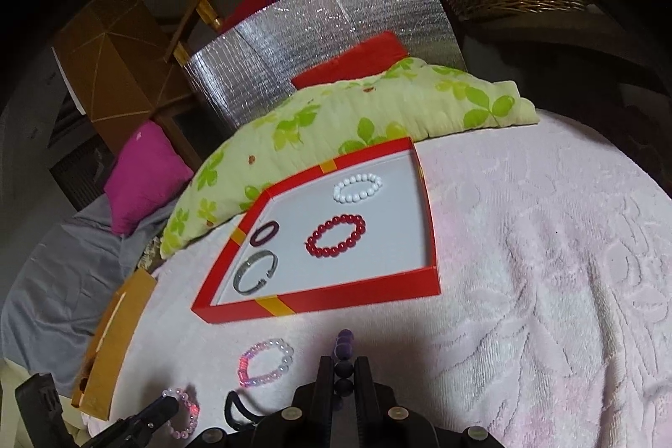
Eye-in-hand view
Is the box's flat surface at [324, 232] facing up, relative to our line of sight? Yes.
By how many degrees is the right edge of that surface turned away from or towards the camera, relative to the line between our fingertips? 25 deg towards.
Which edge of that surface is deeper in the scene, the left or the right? Left.
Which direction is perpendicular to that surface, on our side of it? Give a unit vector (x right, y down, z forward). x=-0.42, y=-0.74, z=-0.52
